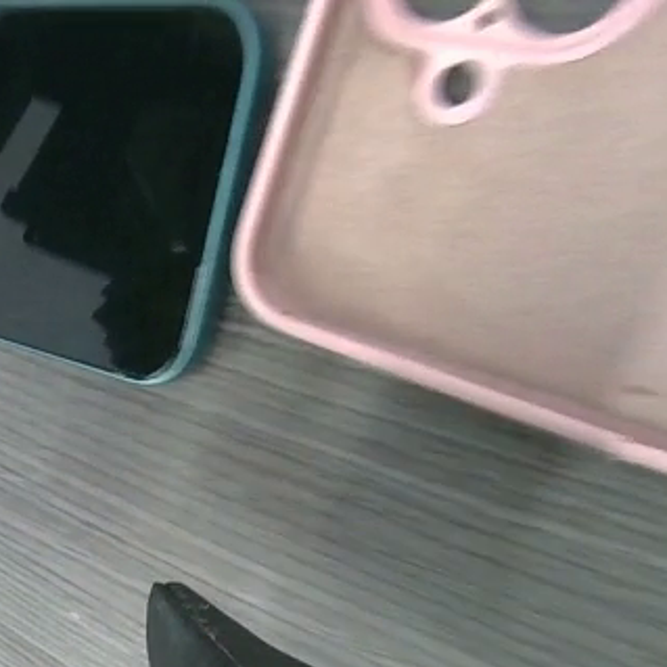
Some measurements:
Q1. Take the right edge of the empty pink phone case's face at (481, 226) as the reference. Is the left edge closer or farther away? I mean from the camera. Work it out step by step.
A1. Normal (right, down, forward): [-0.35, 0.08, -0.93]
Result: farther away

